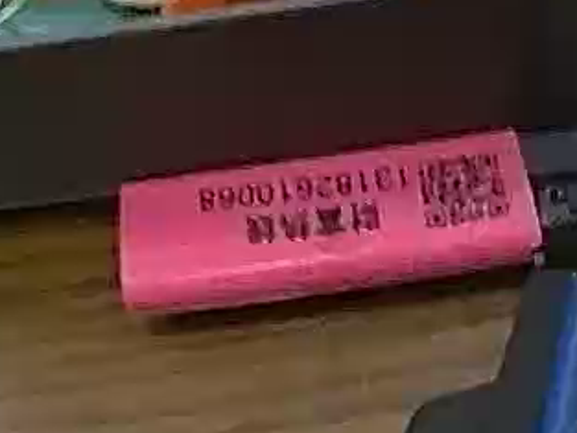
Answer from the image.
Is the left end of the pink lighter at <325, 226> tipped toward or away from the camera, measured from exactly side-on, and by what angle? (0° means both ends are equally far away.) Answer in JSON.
{"direction": "away", "degrees": 2}
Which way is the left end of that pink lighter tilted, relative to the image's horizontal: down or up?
Down
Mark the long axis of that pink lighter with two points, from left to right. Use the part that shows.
<117, 261> and <534, 186>
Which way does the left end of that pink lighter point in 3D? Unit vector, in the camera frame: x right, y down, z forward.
x=-0.98, y=0.18, z=0.06
